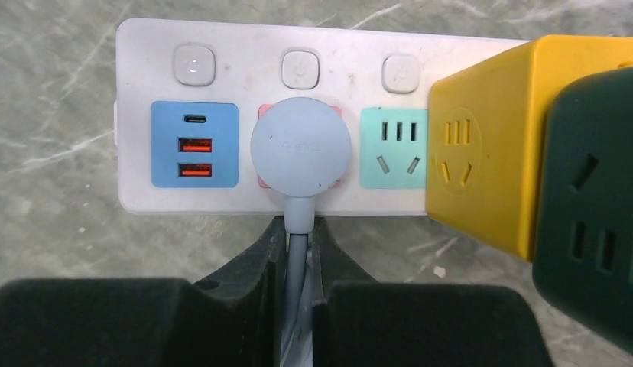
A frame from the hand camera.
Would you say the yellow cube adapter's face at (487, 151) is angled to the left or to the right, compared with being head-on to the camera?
to the left
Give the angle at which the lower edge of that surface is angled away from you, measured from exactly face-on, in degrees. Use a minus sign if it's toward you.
0
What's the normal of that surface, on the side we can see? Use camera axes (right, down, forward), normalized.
[-0.99, 0.03, -0.14]
